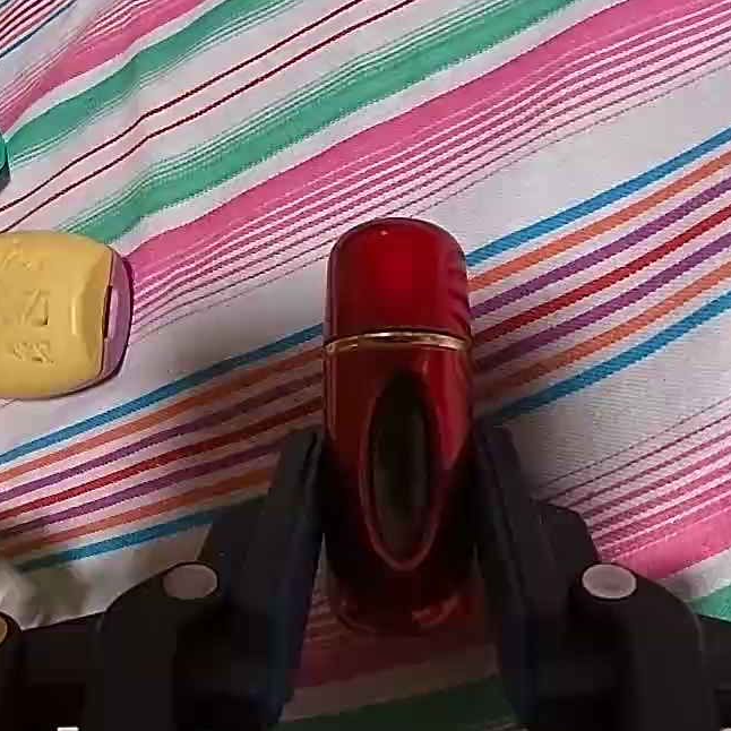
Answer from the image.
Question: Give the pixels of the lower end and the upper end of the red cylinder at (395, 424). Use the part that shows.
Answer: (401, 630) and (390, 217)

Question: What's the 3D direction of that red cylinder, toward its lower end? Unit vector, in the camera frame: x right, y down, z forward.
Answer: x=0.01, y=0.98, z=-0.20

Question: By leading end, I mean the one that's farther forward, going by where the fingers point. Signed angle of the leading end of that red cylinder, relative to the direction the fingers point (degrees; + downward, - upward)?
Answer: -56

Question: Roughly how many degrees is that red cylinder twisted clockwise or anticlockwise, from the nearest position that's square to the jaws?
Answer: anticlockwise by 2 deg

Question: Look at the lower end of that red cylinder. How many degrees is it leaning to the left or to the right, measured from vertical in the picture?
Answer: right by 1 deg

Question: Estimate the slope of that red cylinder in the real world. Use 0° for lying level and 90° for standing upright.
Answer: 1 deg

